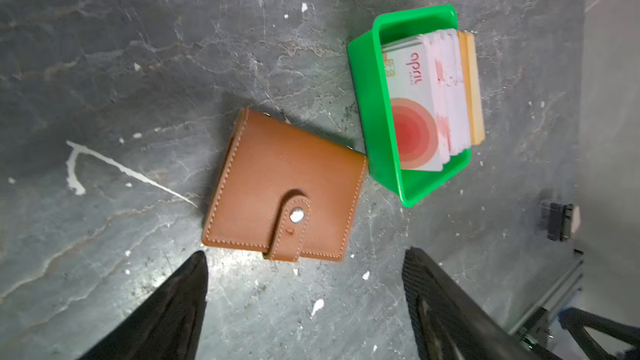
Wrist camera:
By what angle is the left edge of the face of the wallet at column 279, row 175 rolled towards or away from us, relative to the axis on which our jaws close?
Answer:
27 deg towards us
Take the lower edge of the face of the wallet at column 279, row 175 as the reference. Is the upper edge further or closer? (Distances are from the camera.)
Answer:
Closer
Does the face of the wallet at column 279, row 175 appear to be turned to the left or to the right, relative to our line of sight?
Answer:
To the right
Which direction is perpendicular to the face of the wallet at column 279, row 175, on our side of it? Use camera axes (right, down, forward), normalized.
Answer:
[0.50, 0.24, -0.83]
